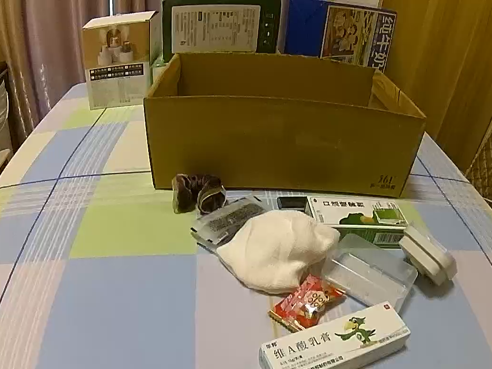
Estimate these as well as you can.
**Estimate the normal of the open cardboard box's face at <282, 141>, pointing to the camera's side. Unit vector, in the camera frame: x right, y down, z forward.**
[0.00, 0.59, -0.81]

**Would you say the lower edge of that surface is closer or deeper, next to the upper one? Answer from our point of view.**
deeper

